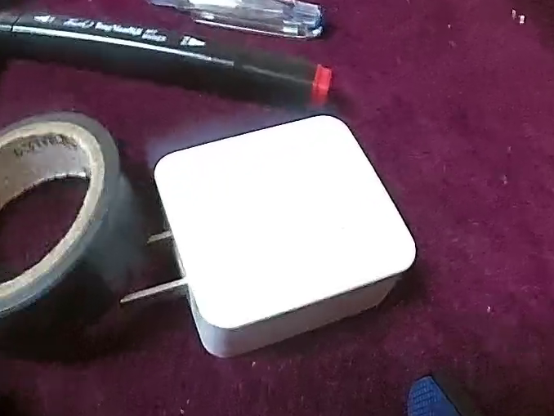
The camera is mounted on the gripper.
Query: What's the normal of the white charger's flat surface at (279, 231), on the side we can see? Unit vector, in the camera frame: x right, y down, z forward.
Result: [0.12, -0.52, -0.85]
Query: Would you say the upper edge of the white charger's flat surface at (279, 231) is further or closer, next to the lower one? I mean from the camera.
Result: further
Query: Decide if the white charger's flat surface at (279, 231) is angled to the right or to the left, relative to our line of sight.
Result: right
